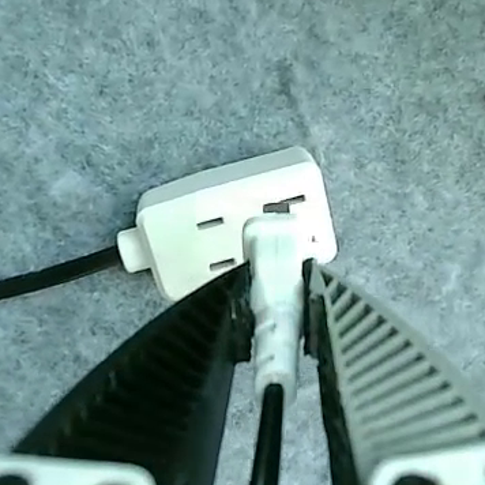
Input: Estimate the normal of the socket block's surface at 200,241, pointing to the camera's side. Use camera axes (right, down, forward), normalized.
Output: (0.09, 0.34, -0.93)
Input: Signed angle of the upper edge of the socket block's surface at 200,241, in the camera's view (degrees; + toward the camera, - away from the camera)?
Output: 20
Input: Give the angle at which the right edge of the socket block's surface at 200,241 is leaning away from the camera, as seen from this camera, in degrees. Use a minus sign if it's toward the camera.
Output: 2
